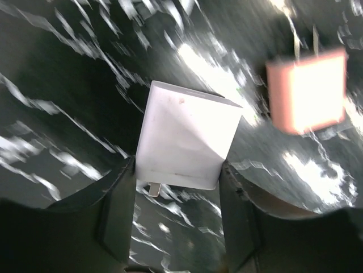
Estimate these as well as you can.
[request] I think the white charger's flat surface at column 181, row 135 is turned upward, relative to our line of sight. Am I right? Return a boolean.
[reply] false
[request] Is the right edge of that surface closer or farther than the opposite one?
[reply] farther
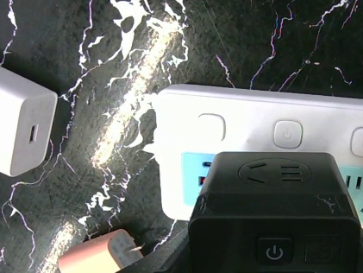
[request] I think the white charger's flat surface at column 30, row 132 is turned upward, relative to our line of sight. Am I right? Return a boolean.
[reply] false
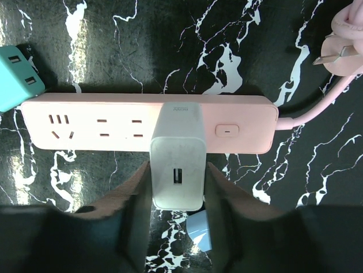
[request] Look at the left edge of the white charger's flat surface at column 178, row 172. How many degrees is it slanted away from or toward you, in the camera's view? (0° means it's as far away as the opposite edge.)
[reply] away by 4°
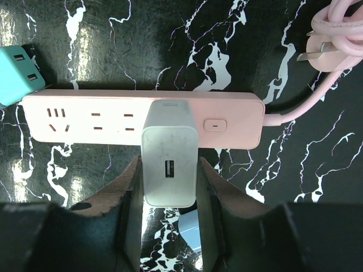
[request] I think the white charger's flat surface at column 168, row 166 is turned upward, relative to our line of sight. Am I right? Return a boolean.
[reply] false
